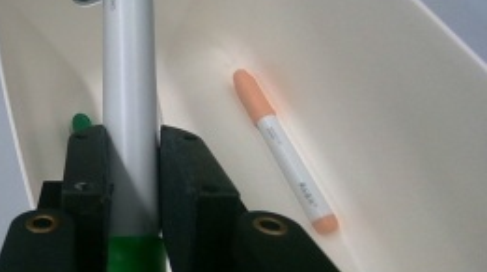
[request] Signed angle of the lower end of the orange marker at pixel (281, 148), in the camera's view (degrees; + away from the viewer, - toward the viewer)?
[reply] -15
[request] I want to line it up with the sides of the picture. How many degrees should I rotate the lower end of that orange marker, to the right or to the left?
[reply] turn it 30 degrees to the left
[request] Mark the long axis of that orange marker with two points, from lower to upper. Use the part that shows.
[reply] (330, 233) and (237, 71)
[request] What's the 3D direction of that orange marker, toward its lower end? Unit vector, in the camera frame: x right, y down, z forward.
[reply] x=0.43, y=0.85, z=-0.31
